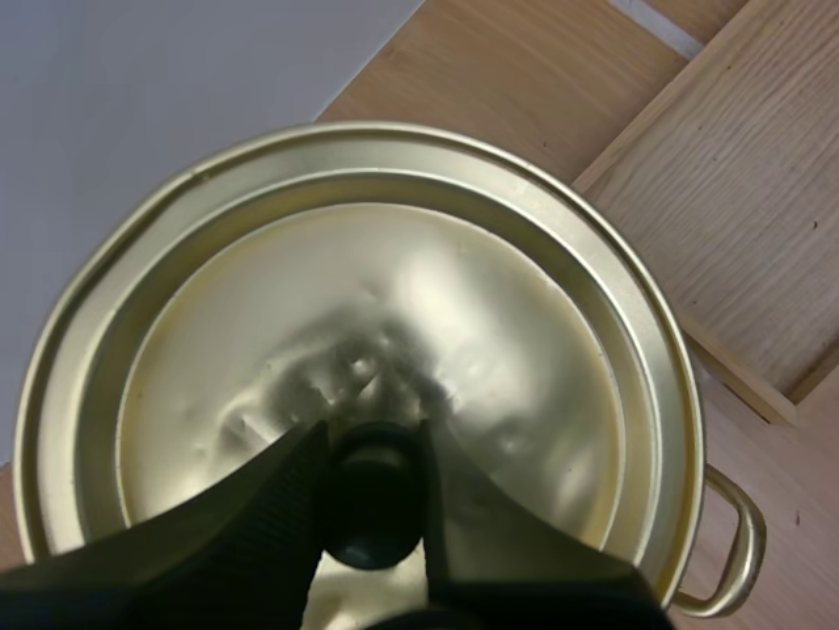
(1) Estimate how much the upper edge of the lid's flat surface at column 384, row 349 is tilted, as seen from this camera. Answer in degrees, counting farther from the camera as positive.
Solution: -7
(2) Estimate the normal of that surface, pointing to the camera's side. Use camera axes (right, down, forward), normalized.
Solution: [0.01, 0.05, -1.00]
